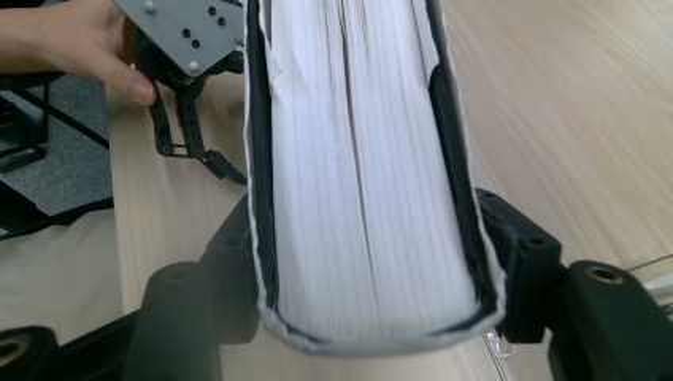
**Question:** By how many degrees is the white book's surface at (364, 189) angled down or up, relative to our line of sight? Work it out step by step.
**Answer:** Normal (right, down, forward): (0.03, -0.25, -0.97)
Result: 15 deg up.

